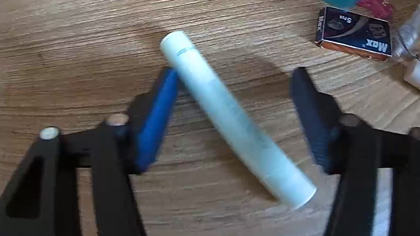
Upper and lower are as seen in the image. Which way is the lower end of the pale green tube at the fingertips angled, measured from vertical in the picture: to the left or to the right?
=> Right
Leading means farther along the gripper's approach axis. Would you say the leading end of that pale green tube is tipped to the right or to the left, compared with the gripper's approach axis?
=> Left
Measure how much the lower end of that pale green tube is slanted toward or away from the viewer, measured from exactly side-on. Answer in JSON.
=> {"direction": "toward", "degrees": 10}
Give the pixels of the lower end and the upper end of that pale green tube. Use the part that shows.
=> (306, 202) and (167, 35)
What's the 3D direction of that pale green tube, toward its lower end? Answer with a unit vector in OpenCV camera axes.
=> (0.58, 0.78, -0.21)
